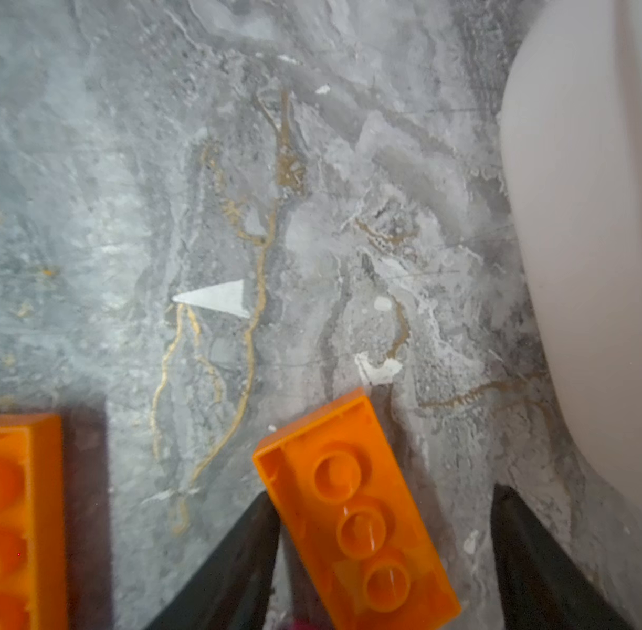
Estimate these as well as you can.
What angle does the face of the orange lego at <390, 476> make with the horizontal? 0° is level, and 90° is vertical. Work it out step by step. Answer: Normal (right, down, forward): x=-0.05, y=0.08, z=-1.00
Up: x=-0.03, y=0.07, z=-1.00
Result: 1 deg
